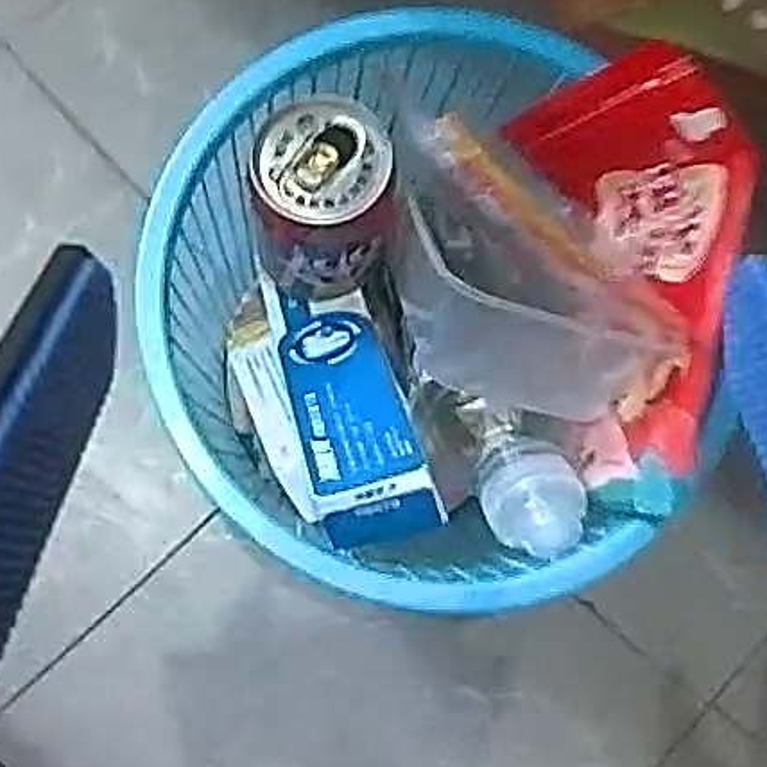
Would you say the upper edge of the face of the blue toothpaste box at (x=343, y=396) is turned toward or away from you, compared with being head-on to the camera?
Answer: Away from me
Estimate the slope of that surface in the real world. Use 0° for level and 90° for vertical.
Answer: 23 degrees
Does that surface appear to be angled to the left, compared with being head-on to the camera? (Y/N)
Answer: Y
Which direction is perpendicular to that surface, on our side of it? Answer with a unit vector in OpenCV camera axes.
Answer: (-0.23, -0.28, -0.93)
